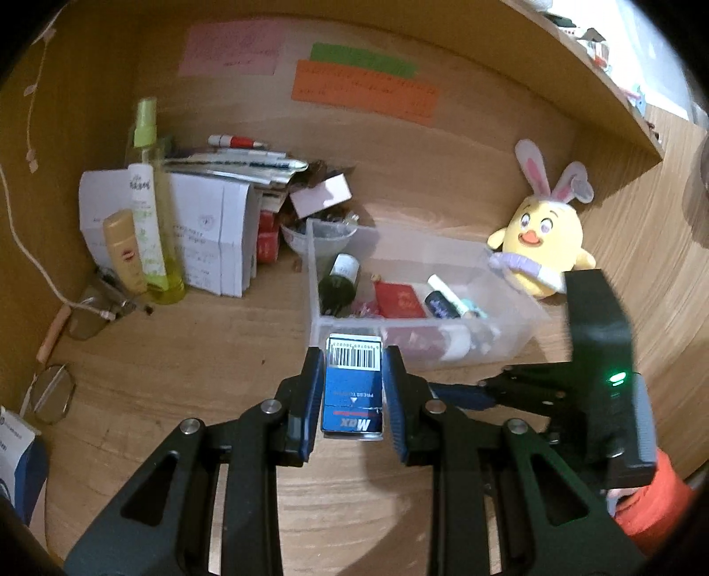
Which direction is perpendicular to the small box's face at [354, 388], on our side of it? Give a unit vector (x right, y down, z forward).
[0.11, -0.60, -0.79]
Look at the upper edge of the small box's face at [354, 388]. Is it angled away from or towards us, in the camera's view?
Away
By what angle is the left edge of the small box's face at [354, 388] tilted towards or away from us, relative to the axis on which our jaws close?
Towards by 5 degrees
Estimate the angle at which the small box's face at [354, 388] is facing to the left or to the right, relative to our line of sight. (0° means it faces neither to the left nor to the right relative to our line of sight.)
Right by 6 degrees
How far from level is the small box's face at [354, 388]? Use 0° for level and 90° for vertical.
15 degrees
